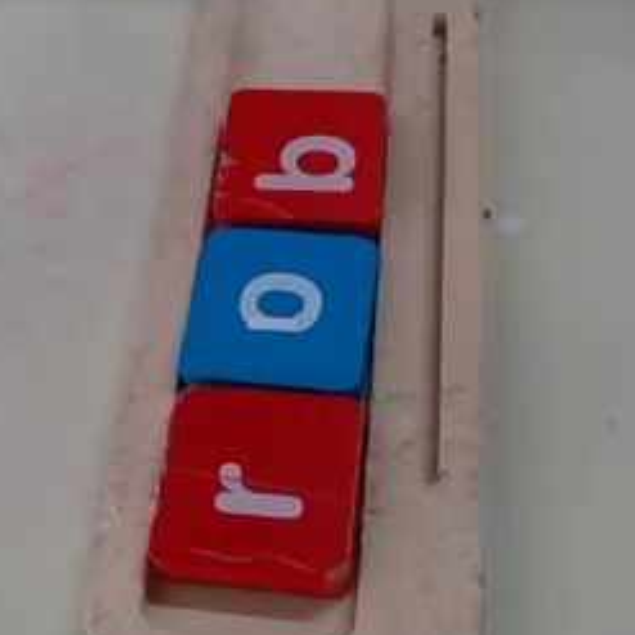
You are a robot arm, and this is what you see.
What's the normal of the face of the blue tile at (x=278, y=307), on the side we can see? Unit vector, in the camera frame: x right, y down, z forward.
[-0.06, -0.52, -0.85]

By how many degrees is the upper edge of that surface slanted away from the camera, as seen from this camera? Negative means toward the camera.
32

